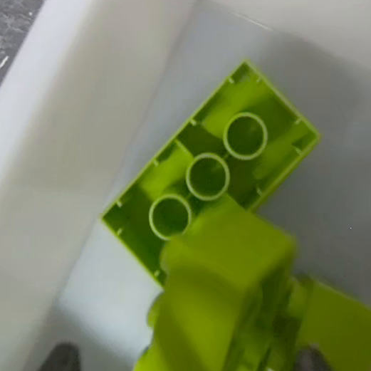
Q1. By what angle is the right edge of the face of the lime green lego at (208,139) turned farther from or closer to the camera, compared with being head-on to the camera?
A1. 5° closer to the camera

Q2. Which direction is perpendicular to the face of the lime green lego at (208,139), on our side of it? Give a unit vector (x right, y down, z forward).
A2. [-0.13, -0.04, -0.99]

